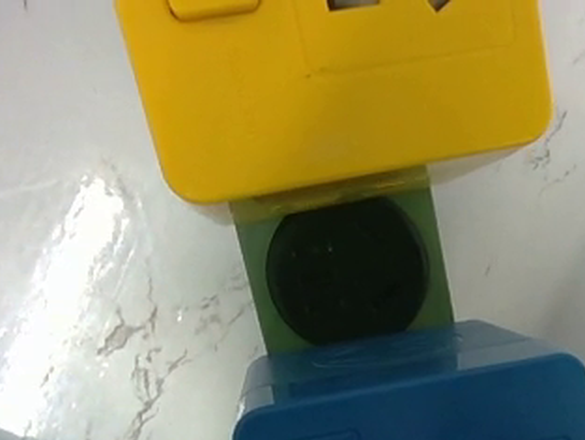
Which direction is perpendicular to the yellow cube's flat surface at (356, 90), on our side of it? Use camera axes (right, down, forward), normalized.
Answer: x=-0.10, y=0.05, z=-0.99
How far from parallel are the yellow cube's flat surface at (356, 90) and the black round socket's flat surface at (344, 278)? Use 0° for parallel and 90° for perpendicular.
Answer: 6°.
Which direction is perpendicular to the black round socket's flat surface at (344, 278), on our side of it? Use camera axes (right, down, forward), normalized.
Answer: x=-0.01, y=0.00, z=-1.00
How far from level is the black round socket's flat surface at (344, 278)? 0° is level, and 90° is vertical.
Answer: 6°.
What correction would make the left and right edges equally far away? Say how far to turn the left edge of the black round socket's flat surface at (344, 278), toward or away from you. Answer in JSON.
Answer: {"turn": "away", "degrees": 3}
